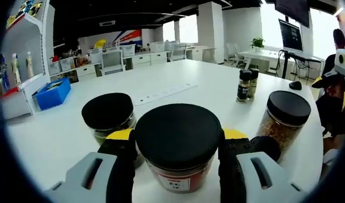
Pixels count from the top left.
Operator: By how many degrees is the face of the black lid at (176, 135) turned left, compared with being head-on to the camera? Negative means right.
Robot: 4
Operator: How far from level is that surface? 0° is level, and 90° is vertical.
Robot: 3 deg
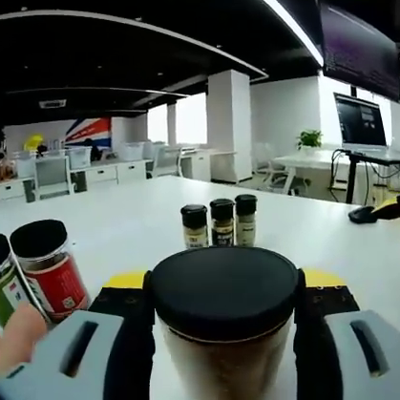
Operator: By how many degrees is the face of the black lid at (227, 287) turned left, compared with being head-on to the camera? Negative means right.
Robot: 0
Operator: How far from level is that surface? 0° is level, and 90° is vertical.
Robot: 4 deg
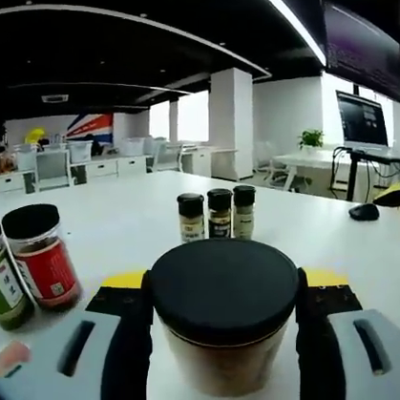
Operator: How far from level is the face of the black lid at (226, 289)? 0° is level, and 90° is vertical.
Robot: 3 deg
